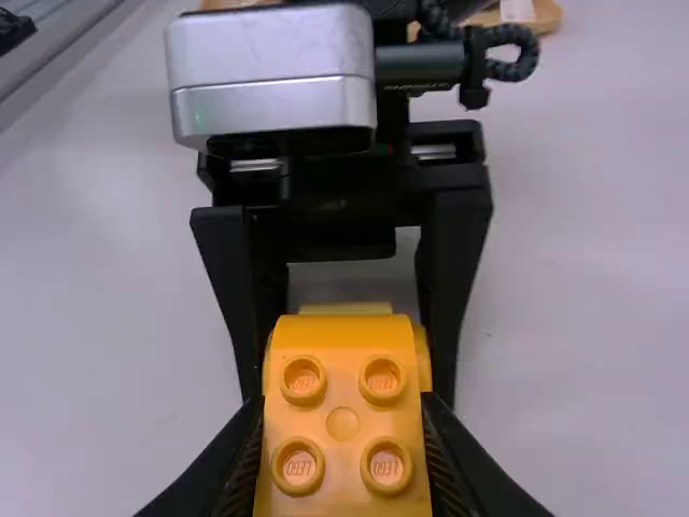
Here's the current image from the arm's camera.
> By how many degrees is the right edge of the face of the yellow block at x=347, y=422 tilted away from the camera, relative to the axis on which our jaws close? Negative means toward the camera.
0
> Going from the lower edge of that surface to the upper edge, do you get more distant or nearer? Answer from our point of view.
more distant
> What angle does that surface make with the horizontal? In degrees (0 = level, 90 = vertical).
13°
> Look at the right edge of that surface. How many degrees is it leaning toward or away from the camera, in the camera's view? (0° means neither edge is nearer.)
toward by 1°
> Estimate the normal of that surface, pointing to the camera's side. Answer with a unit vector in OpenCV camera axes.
[-0.02, -0.52, -0.86]
